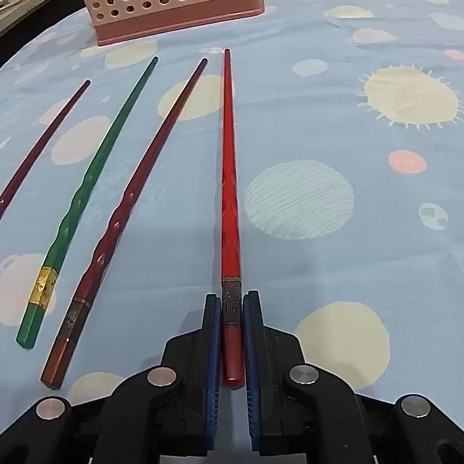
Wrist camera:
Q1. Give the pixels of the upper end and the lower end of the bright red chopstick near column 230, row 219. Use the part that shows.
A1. column 226, row 49 and column 233, row 389

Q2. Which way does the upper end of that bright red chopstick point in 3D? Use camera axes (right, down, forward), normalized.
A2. x=-0.02, y=-0.78, z=0.62

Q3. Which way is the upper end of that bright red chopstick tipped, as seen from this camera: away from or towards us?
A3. away

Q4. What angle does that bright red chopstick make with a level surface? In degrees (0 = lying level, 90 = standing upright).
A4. 2 deg

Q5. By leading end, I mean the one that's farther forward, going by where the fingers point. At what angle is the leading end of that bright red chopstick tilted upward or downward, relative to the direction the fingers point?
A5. 34 deg up

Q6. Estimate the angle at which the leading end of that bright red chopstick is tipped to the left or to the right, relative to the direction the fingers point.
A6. 2 deg left

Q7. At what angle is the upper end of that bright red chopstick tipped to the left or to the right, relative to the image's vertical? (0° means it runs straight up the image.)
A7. 1 deg left

